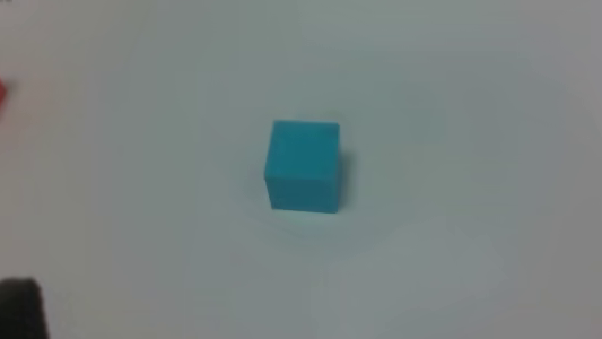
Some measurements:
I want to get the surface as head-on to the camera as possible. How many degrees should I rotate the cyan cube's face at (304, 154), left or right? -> Turn it right by 5 degrees
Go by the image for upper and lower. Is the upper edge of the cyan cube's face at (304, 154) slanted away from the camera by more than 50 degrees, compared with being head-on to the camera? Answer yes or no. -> No
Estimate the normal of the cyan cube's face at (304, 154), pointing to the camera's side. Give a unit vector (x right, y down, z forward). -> (-0.07, -0.53, -0.85)
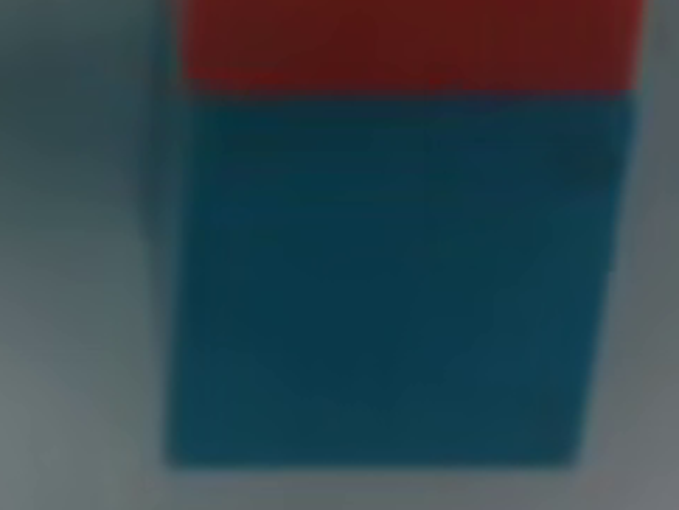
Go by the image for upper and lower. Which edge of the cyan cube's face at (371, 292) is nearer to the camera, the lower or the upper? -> Upper
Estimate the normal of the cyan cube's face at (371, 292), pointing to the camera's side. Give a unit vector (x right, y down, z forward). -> (0.18, 0.50, -0.85)
